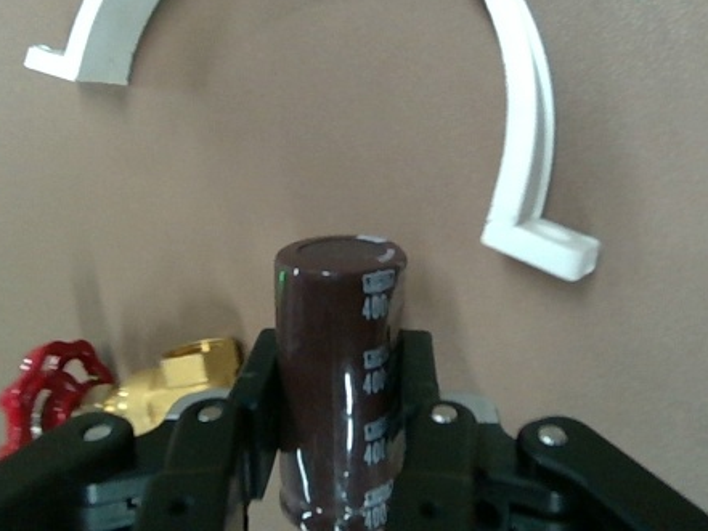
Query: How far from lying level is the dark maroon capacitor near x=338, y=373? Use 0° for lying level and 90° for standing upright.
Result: 2°.
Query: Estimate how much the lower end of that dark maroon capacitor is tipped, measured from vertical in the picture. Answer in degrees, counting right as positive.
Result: 0
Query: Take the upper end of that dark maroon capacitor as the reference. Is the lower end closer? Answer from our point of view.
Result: No.
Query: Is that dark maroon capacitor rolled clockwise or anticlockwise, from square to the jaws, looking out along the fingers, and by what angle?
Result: 1° clockwise.
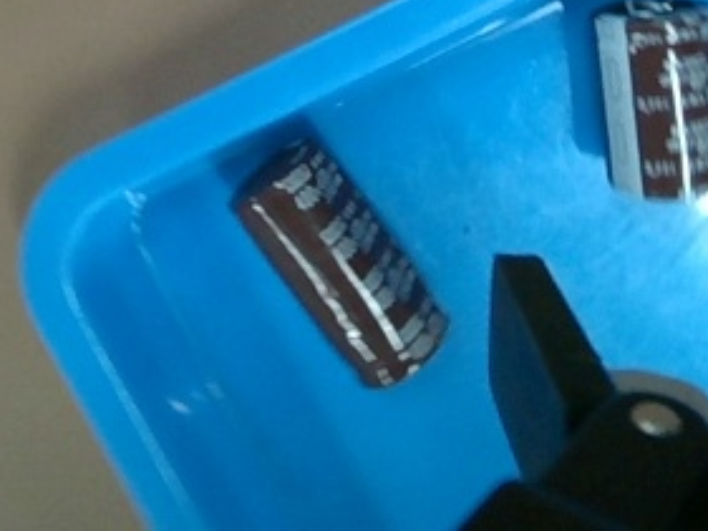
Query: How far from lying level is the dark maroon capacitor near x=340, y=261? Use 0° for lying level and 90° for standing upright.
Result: 2°.
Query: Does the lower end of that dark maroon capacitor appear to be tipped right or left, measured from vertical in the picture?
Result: Right.
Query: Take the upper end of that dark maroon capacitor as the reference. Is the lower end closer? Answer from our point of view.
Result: No.
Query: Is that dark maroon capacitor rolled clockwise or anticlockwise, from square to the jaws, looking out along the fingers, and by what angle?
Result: 33° anticlockwise.
